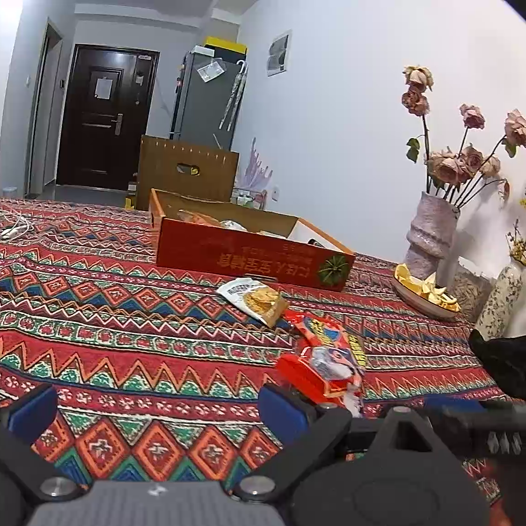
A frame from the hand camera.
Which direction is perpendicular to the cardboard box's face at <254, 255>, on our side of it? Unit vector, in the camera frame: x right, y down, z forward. (0.33, 0.43, -0.84)
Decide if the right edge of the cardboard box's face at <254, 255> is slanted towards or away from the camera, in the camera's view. Away
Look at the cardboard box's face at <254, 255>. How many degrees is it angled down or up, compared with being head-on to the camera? 26 degrees down
